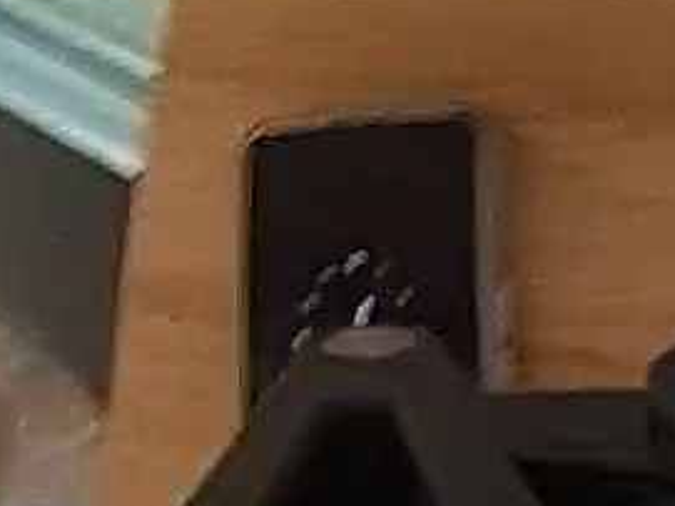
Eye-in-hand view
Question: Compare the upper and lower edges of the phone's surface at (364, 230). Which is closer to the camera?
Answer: lower

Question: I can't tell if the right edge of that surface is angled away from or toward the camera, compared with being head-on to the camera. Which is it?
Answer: toward

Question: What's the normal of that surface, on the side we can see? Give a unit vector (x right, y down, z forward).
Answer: x=-0.61, y=-0.17, z=-0.77

